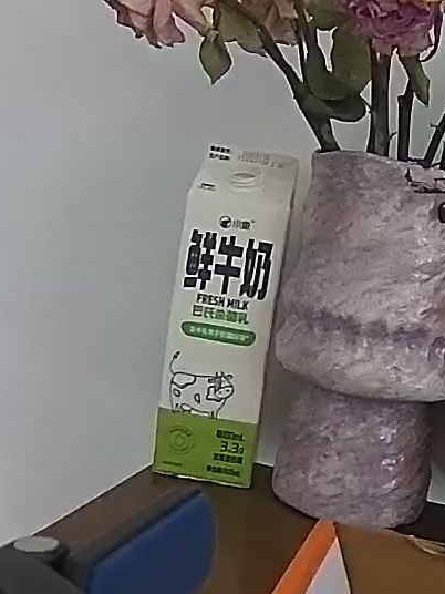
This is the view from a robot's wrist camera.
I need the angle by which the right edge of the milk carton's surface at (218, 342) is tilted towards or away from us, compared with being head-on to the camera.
8° towards
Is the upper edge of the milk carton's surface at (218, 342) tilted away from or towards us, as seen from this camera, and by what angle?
8° towards
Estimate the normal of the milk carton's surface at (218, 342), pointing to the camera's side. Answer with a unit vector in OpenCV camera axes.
[-0.14, 0.09, -0.99]
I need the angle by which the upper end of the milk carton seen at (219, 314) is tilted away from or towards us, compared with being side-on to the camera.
7° towards
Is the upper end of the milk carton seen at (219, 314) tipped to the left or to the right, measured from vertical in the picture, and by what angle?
6° right
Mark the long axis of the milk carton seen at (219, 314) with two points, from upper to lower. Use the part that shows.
(241, 148) and (205, 481)
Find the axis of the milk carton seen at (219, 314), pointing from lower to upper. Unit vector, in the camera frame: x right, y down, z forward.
[0.11, -0.99, -0.10]
